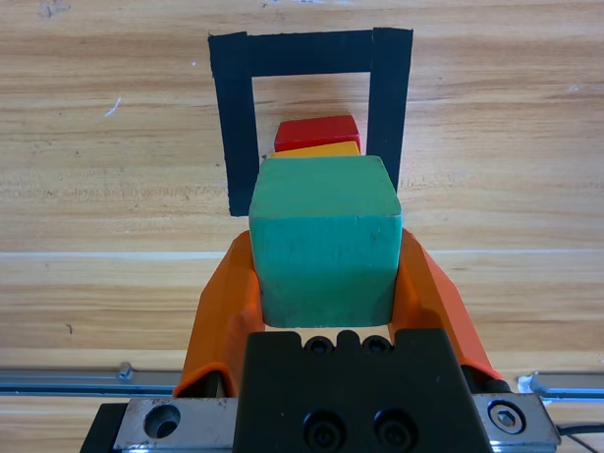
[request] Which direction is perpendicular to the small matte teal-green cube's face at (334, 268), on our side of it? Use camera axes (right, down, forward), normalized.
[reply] x=-0.01, y=0.49, z=-0.87
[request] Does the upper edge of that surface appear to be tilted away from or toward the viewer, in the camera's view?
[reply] toward
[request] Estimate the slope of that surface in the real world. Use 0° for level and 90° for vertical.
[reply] 1 degree
